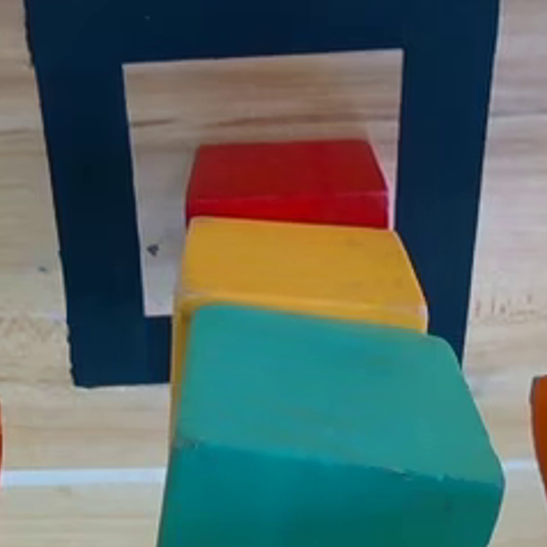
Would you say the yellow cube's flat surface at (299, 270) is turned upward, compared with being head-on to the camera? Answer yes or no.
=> yes
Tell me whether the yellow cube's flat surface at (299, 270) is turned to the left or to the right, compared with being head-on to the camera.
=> to the right
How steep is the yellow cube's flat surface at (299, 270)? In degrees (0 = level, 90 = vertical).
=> 89 degrees
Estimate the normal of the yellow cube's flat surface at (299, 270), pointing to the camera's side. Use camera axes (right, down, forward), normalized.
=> x=0.13, y=-0.92, z=-0.36
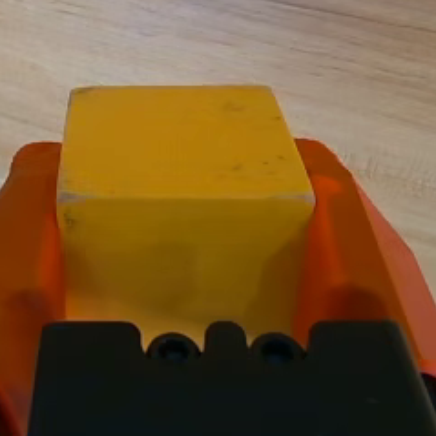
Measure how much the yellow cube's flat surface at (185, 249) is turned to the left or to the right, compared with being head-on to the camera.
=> to the right by 3 degrees
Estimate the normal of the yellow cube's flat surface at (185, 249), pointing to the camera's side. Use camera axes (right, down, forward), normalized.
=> x=0.09, y=0.61, z=-0.79
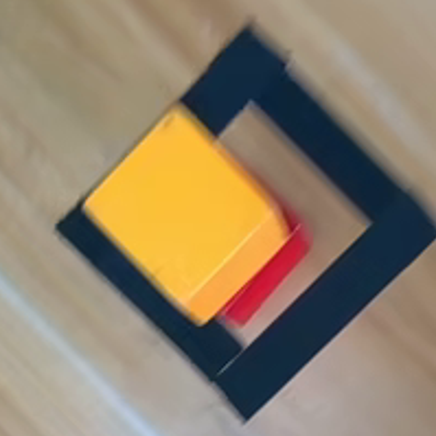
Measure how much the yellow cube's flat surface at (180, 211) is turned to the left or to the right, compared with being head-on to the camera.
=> to the left by 12 degrees
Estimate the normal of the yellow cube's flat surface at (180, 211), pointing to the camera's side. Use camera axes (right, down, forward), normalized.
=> x=-0.16, y=-0.22, z=-0.96
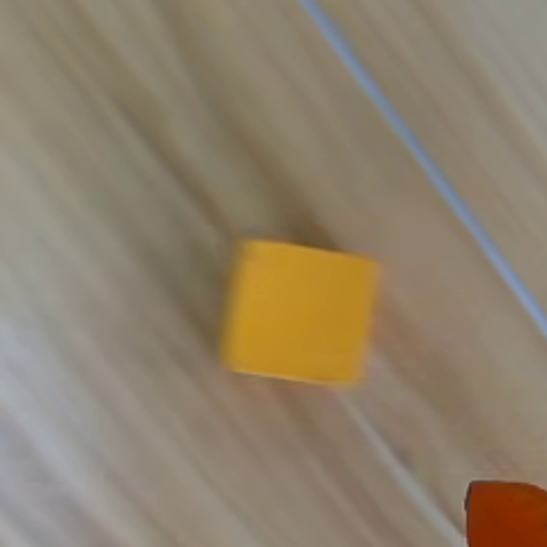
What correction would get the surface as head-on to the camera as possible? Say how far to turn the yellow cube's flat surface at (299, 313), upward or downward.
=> turn it upward by 3 degrees
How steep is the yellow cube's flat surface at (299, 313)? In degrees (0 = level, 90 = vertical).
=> 1 degree
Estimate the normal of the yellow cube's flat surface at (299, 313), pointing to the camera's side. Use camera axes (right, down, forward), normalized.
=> x=0.15, y=0.01, z=-0.99
